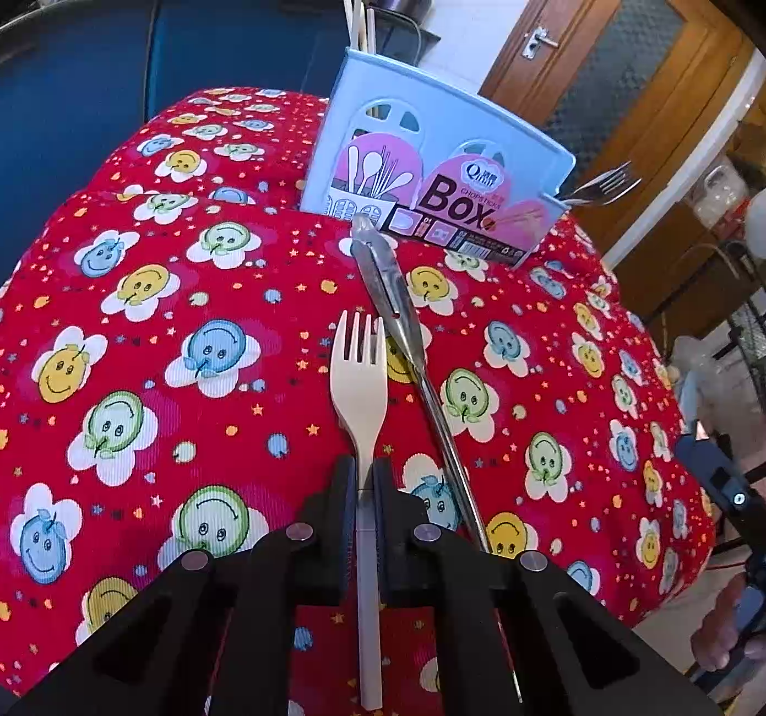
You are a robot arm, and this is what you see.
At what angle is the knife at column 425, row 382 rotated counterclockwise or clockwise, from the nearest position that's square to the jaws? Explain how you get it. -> Ends: upper column 357, row 214; lower column 482, row 554
Axis, lower to upper (right, down, forward): (-0.28, -0.85, 0.44)
Fingers: (-0.06, -0.21, 0.98)
Result: counterclockwise by 20 deg
